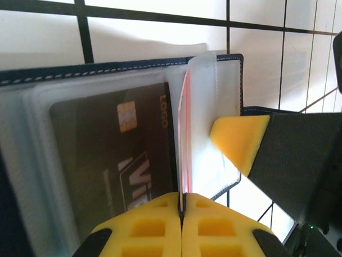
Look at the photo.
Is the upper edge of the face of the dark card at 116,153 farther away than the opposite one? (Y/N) N
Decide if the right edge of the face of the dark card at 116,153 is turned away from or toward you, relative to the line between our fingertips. Away.
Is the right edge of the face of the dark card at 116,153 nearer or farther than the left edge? Farther.
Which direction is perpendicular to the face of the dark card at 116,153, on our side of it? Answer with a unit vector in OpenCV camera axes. (0.69, 0.16, -0.71)
